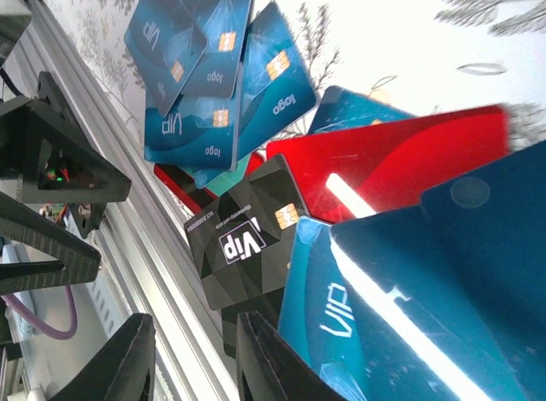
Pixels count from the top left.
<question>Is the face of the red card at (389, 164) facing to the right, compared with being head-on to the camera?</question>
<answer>No</answer>
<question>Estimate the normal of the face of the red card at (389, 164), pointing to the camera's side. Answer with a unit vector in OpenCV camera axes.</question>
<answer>[-0.64, 0.05, -0.77]</answer>
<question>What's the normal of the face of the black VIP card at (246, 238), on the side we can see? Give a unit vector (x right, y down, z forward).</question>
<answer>[-0.64, 0.07, -0.76]</answer>
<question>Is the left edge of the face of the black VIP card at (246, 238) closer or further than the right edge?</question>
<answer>Further</answer>
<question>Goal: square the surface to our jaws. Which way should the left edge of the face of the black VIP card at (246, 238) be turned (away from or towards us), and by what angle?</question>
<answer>Turn it towards us by 51°</answer>
